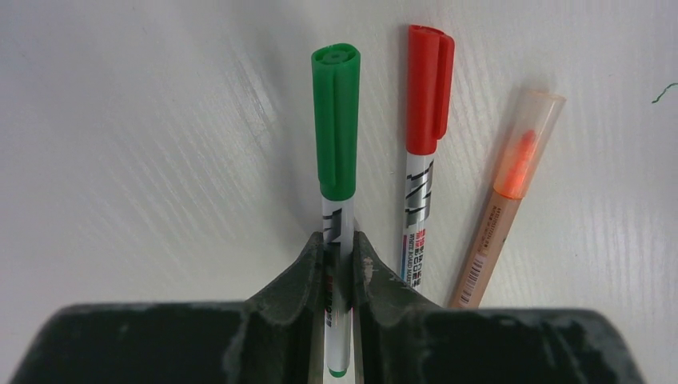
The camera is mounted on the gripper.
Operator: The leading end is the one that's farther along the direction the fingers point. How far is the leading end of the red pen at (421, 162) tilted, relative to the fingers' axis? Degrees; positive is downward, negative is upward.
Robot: -68
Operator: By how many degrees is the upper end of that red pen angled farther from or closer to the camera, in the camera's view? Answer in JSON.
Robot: {"direction": "closer", "degrees": 27}
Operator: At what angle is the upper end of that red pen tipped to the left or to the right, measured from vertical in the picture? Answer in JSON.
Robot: {"direction": "right", "degrees": 5}
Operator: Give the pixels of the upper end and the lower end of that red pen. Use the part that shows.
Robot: (433, 25) and (409, 289)
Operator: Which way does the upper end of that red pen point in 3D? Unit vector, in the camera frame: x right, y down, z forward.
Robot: (-0.03, -0.88, -0.48)
